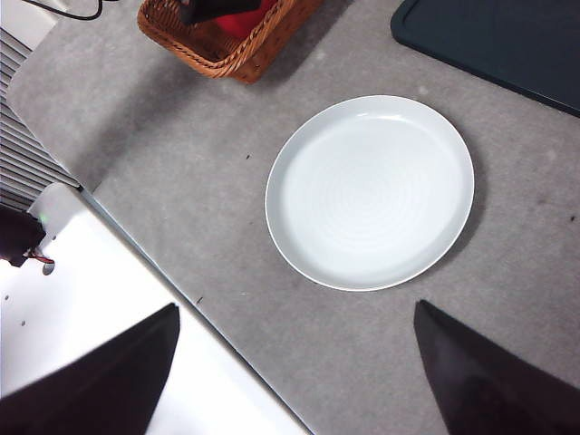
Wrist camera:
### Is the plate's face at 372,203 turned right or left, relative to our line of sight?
left

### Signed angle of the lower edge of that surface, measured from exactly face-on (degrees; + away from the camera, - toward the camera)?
-20

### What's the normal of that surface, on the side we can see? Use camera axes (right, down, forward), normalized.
x=-0.37, y=-0.30, z=-0.88

